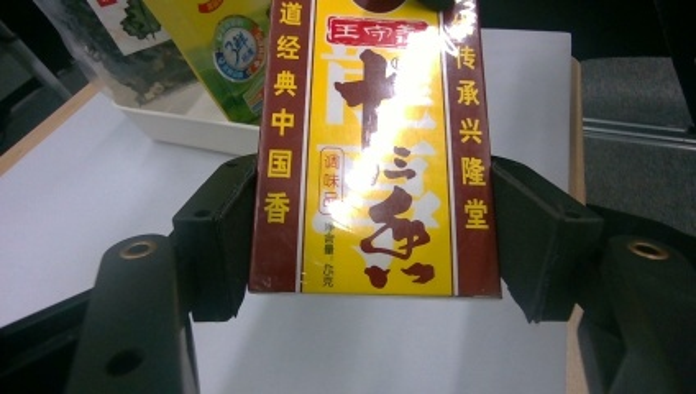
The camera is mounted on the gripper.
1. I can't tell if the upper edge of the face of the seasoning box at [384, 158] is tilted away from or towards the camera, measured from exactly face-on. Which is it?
Away from the camera
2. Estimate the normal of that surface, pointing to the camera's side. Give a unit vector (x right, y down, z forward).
[0.07, -0.26, -0.96]
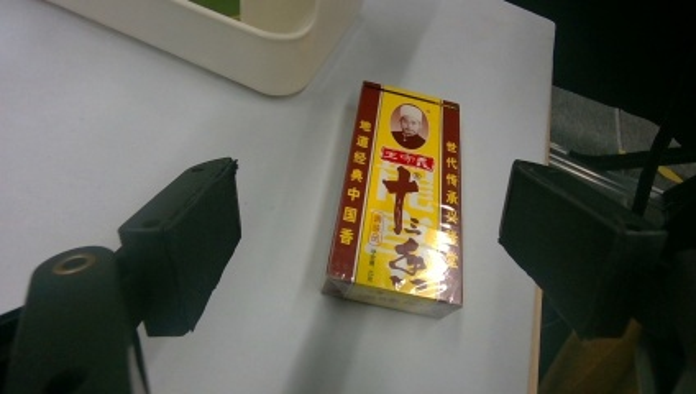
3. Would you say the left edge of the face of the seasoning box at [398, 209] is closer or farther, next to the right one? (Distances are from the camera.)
Closer
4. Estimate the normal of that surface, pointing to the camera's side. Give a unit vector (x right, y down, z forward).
[0.18, -0.51, -0.84]
